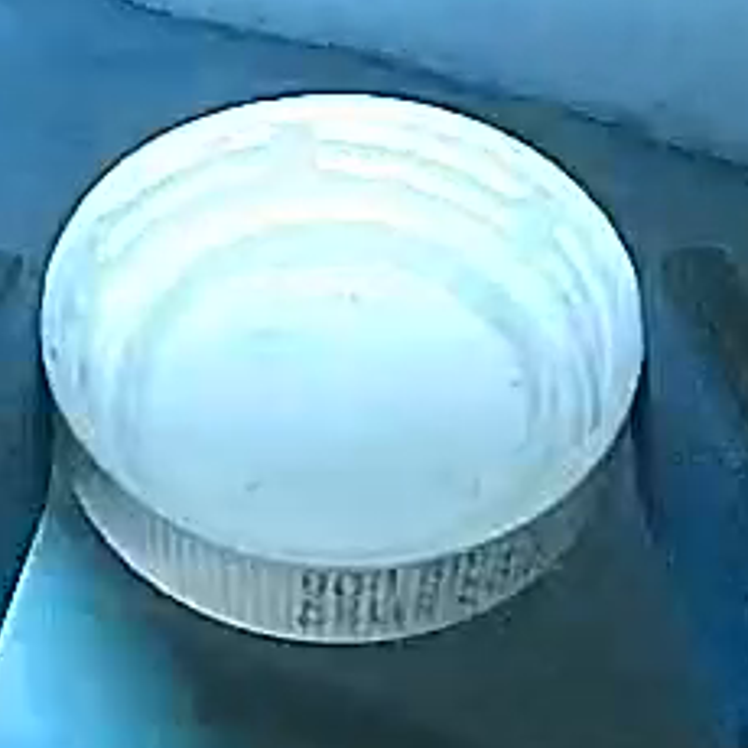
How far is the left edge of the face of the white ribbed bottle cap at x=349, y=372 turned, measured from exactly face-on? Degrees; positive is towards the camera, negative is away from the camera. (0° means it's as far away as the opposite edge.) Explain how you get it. Normal (right, down, forward): [-0.04, -0.35, -0.93]
Result: -3
